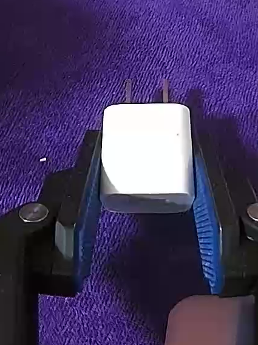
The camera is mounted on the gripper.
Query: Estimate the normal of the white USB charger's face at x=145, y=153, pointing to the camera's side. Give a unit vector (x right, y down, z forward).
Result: [-0.14, -0.27, -0.95]
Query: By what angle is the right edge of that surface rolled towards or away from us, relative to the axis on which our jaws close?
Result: towards by 5°
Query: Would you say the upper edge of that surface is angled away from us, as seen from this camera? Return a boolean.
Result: true
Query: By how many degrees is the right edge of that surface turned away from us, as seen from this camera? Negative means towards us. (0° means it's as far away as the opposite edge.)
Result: -6
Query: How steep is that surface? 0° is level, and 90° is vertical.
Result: 1°
